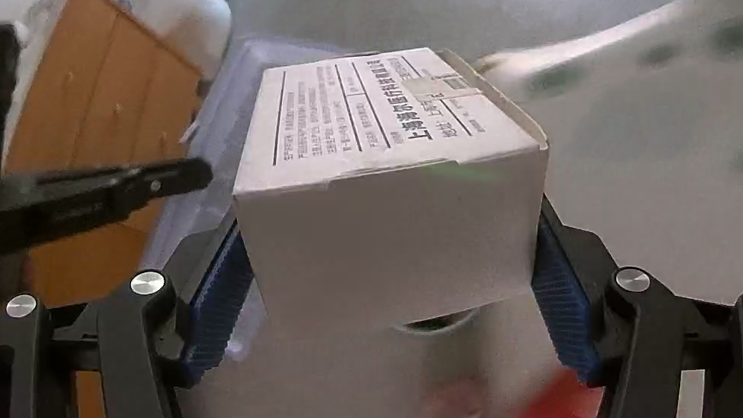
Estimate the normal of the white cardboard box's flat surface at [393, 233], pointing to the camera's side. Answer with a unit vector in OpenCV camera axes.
[0.09, 0.51, -0.85]
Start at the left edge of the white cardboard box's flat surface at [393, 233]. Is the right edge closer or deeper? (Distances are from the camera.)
Deeper
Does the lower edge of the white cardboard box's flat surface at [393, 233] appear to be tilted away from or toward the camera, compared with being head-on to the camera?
Away from the camera
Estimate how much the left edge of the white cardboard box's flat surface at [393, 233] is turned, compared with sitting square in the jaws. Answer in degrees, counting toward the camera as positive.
7
